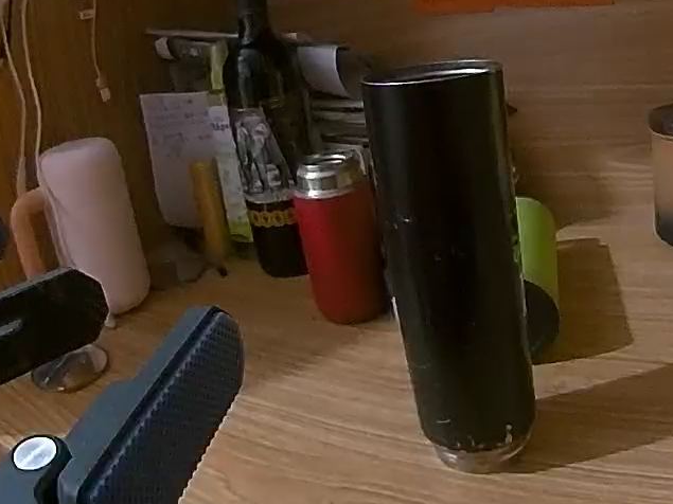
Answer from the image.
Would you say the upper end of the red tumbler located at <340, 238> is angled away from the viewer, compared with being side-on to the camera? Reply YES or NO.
NO

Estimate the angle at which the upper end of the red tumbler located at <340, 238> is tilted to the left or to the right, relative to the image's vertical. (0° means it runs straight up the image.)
10 deg left

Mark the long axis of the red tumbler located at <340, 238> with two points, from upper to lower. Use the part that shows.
<326, 153> and <355, 322>

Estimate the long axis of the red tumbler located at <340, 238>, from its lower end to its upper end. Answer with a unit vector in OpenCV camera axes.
[-0.16, -0.93, -0.32]

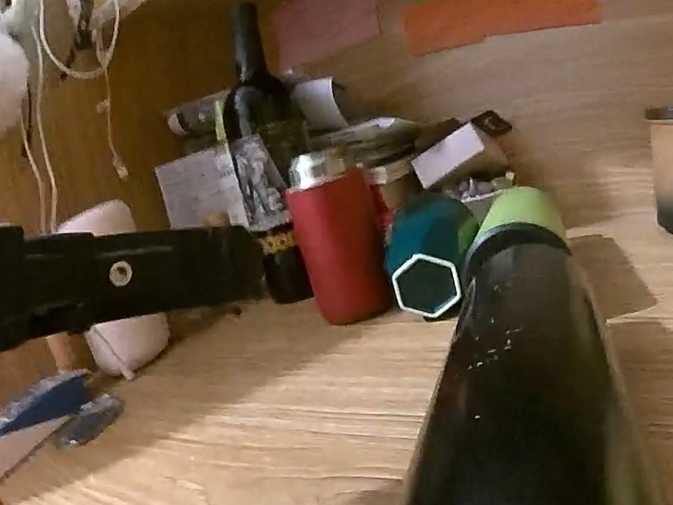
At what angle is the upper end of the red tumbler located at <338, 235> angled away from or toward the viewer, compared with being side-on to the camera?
7 deg toward

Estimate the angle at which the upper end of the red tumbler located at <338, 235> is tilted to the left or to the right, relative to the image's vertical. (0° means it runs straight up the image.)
16 deg left

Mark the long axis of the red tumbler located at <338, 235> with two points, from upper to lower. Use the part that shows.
<316, 150> and <364, 319>

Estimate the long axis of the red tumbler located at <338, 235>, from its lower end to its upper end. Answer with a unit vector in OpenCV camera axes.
[-0.30, -0.94, -0.15]

